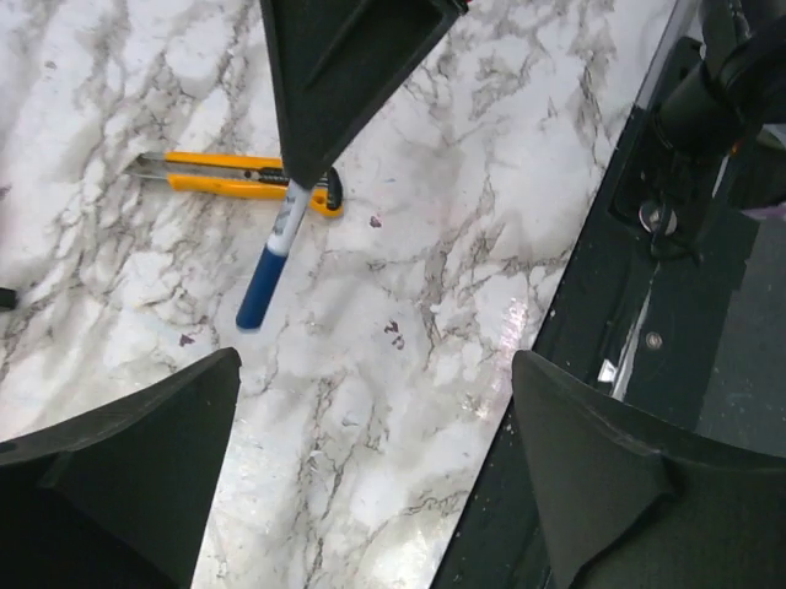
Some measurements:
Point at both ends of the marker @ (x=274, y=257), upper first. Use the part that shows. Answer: (x=303, y=185) and (x=245, y=331)
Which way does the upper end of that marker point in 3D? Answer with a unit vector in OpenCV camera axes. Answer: [0.43, -0.83, -0.36]
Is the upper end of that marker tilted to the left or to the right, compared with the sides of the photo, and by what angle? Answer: Right by 22 deg.
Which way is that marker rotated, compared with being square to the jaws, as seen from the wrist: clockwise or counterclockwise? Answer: CW.
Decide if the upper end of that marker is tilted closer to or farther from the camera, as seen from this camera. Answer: Closer.
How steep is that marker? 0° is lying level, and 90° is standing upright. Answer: 39 deg.
